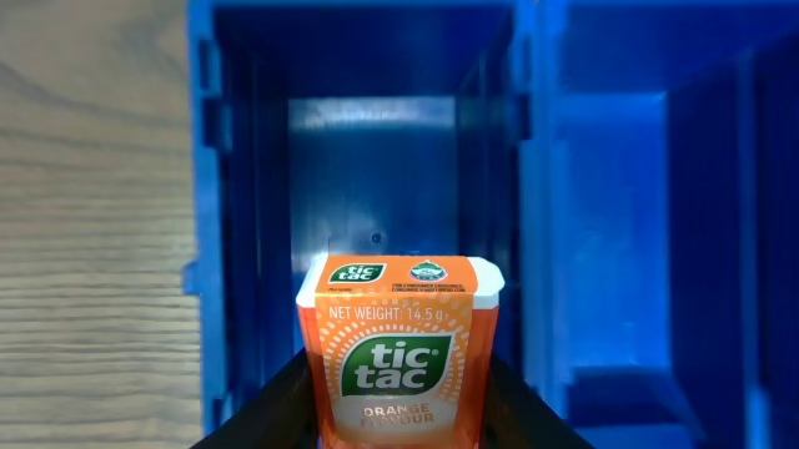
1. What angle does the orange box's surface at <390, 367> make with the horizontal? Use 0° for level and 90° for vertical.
21°
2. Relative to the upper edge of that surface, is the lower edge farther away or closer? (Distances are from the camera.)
farther away
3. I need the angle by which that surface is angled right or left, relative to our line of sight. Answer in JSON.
{"direction": "left", "degrees": 2}
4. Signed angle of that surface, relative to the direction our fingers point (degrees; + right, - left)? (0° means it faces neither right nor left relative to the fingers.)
2
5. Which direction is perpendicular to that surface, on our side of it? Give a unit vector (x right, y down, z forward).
[0.00, 0.35, -0.94]
